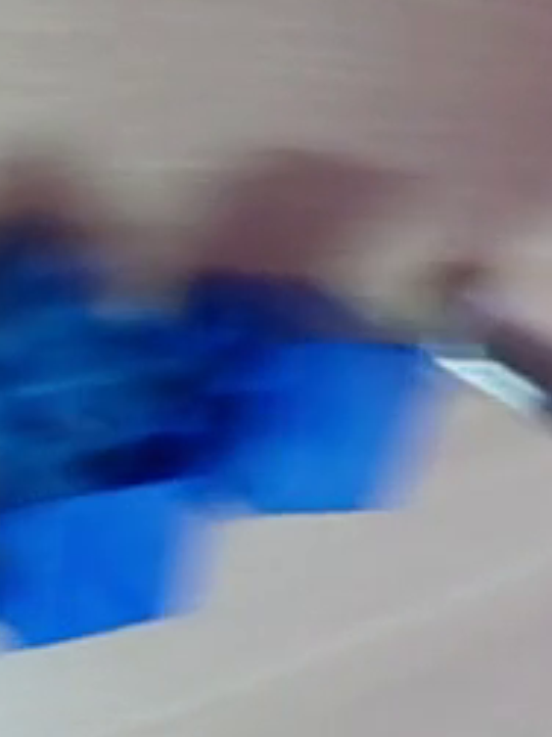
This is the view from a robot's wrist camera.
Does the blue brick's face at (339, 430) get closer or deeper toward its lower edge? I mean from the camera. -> deeper
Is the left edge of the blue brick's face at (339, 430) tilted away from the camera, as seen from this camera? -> nope
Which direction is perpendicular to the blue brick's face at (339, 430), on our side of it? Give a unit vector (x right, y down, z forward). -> (0.60, 0.40, -0.70)
